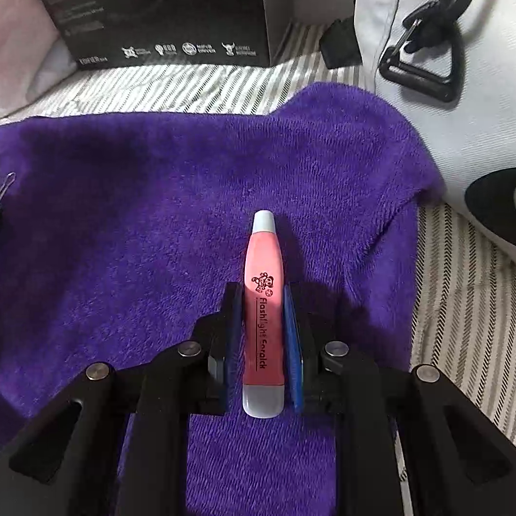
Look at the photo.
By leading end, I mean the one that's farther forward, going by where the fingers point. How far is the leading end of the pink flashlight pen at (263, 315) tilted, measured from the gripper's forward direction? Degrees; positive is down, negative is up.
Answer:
-47
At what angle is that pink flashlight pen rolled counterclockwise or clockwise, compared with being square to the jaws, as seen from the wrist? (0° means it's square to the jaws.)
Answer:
0 degrees.
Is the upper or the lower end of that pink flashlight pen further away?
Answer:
Upper.
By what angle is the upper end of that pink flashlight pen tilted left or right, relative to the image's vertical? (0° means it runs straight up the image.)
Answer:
0 degrees.
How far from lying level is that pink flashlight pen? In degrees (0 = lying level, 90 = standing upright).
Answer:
1 degree.
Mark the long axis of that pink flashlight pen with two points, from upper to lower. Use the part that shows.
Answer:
(264, 210) and (263, 418)
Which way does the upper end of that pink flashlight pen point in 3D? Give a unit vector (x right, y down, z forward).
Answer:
x=0.01, y=-0.94, z=0.35
